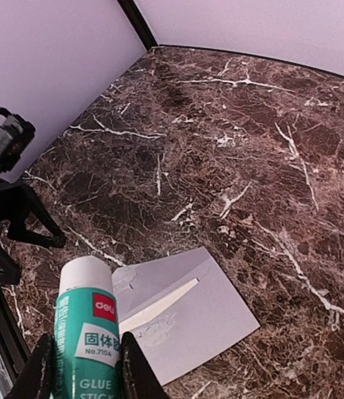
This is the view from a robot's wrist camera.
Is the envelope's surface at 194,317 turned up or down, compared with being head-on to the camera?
up
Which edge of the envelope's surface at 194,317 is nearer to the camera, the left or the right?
the right edge
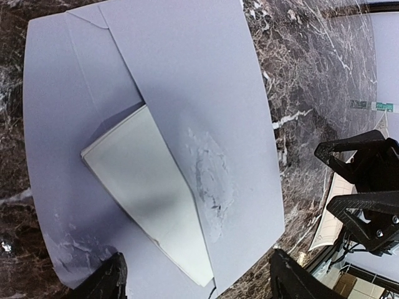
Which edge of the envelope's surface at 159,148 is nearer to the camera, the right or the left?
the left edge
